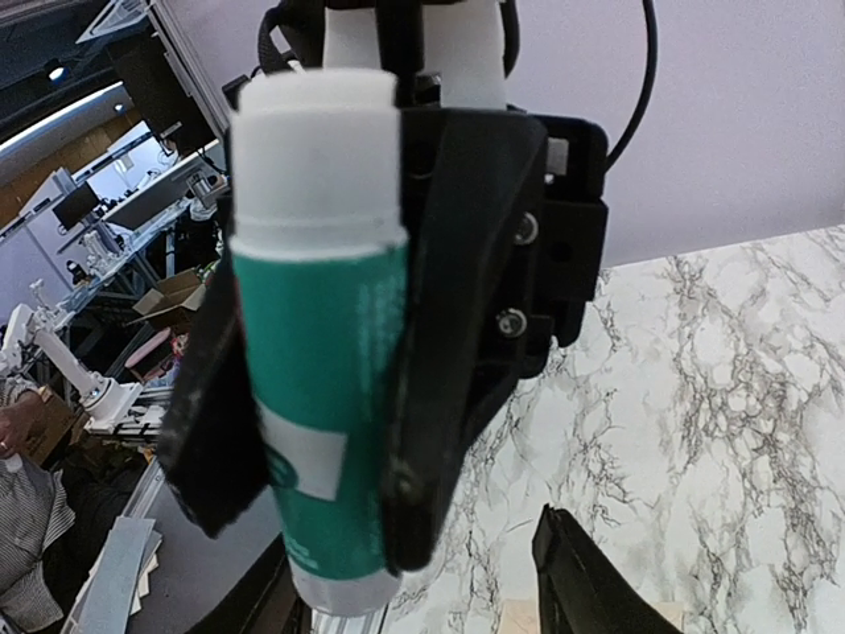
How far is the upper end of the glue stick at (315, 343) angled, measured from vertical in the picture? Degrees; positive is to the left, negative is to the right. 3
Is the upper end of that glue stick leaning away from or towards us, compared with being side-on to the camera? Towards.
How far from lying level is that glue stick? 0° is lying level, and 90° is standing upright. 60 degrees.
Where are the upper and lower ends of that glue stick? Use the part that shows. (315, 69) and (339, 617)
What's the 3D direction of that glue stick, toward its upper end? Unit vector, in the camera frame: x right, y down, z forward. x=0.04, y=-0.94, z=-0.33
